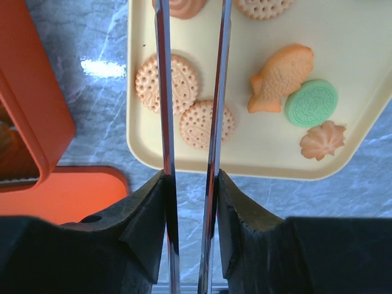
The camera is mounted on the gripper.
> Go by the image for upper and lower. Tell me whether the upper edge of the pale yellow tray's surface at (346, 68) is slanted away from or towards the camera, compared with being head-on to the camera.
towards
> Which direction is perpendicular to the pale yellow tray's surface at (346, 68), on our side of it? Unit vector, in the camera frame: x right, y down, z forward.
[0.06, 0.59, -0.81]
